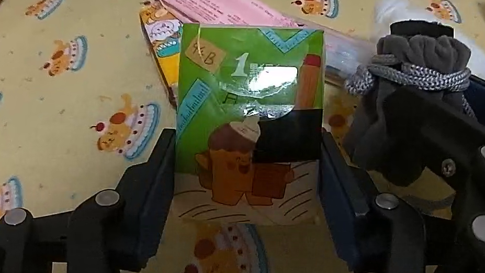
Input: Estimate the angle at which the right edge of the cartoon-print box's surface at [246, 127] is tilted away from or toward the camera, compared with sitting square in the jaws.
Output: Toward the camera by 2°
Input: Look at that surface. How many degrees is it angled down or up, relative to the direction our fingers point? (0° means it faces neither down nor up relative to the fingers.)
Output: Up by 27°
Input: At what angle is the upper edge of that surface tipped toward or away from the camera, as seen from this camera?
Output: Toward the camera by 1°
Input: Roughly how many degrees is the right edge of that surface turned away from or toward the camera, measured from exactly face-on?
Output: Toward the camera by 1°
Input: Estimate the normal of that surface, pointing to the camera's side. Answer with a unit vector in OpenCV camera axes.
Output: [-0.03, 0.05, -1.00]
